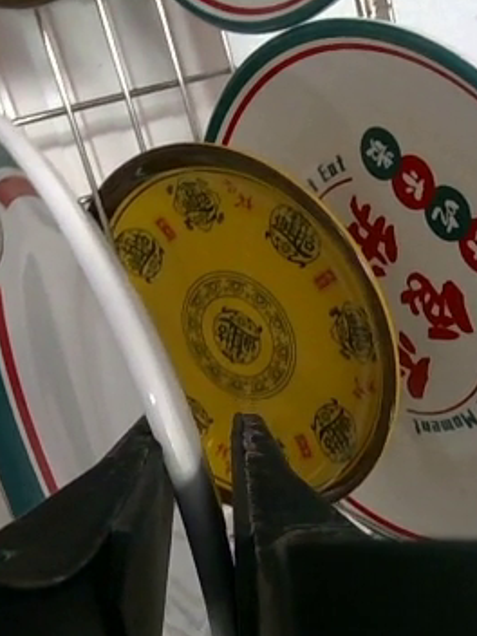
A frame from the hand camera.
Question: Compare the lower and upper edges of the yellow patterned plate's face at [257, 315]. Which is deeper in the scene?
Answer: The lower edge.

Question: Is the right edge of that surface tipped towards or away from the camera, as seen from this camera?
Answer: Towards the camera.

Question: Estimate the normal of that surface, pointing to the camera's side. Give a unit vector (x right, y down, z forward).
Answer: x=-0.59, y=0.36, z=-0.72

